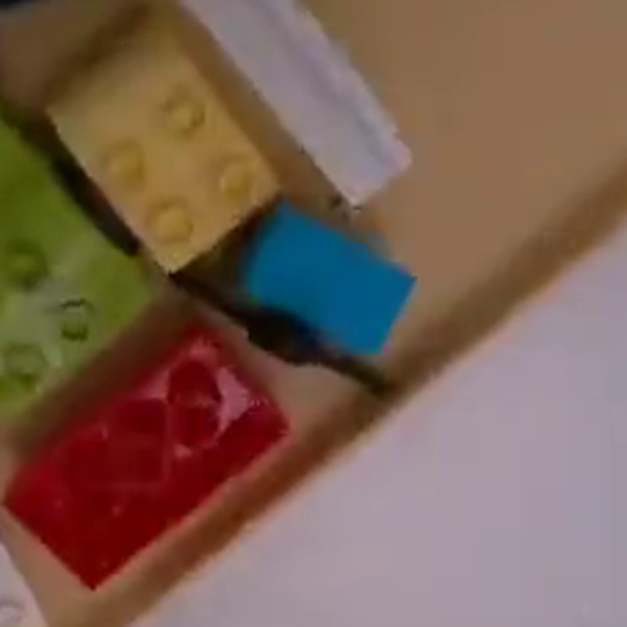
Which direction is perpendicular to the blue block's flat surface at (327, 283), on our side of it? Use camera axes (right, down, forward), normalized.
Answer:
(0.15, 0.16, -0.98)
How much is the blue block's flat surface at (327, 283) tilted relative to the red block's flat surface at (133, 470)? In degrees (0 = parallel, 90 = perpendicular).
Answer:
9 deg.
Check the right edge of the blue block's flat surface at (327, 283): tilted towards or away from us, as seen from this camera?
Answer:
Away from us.
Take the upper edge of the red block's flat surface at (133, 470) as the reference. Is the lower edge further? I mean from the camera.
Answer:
Yes.
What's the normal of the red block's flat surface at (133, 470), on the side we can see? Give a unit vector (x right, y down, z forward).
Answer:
(0.16, 0.31, -0.94)
